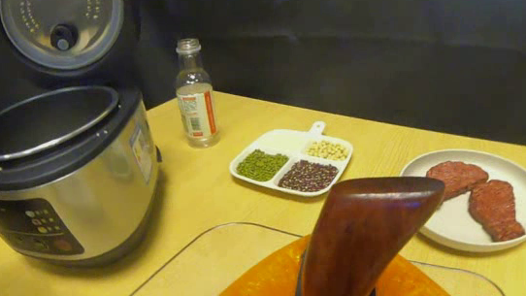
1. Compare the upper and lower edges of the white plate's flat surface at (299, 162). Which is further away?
Upper.
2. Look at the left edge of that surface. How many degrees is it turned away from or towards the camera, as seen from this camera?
6 degrees away.
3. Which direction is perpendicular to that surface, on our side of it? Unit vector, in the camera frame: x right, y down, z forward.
[-0.12, -0.84, -0.53]
